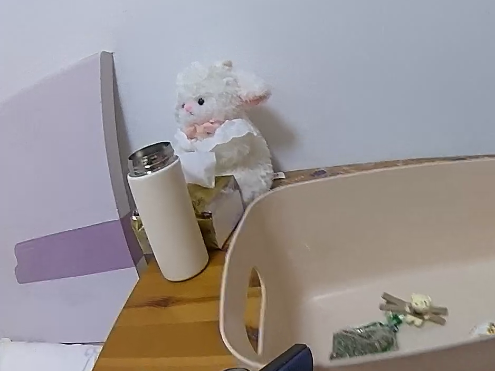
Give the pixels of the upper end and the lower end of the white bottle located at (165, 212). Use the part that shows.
(145, 147) and (191, 277)
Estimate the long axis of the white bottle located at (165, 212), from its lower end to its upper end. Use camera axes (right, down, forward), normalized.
(-0.24, -0.90, -0.37)
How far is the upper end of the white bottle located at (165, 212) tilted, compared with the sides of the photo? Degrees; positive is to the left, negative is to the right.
20
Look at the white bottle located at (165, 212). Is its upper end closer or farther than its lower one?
Closer
